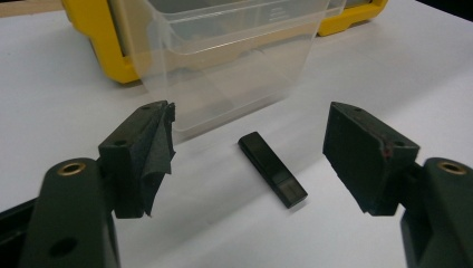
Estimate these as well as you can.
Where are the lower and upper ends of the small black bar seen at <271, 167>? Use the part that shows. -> <298, 203> and <245, 134>
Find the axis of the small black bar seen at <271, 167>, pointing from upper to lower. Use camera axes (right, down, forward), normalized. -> [0.52, 0.69, -0.50]
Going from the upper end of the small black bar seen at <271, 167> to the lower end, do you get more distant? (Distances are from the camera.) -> no
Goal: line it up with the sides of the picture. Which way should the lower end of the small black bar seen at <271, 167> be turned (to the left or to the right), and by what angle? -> turn it 38° left
